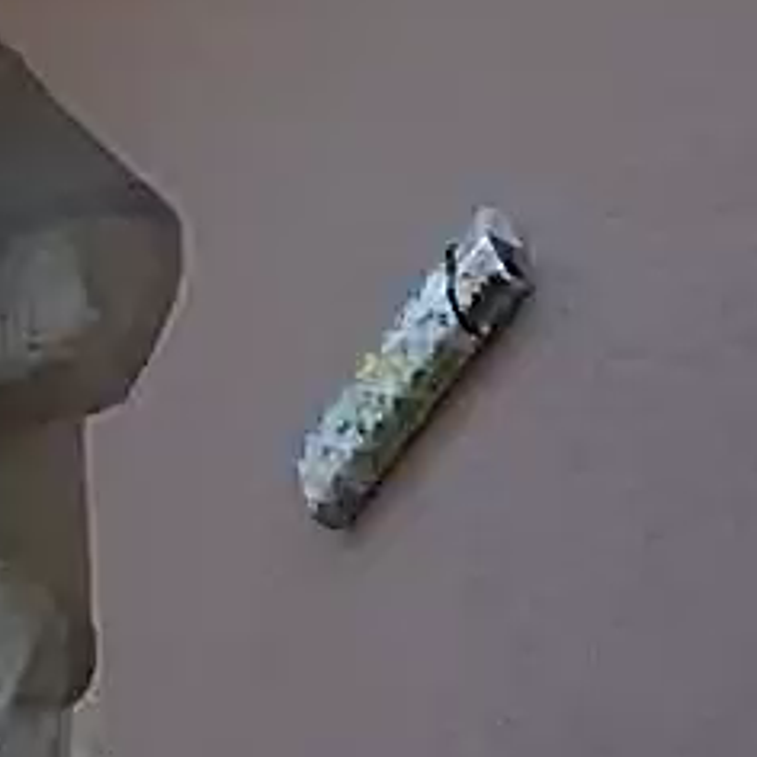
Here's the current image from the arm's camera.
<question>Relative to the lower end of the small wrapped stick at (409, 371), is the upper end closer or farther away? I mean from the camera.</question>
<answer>Closer.</answer>
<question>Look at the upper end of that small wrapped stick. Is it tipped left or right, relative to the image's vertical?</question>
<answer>Right.</answer>
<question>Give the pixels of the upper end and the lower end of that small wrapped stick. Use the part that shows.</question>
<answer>(517, 231) and (307, 513)</answer>
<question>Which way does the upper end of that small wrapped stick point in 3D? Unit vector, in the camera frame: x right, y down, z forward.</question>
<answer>[0.57, -0.67, -0.48]</answer>
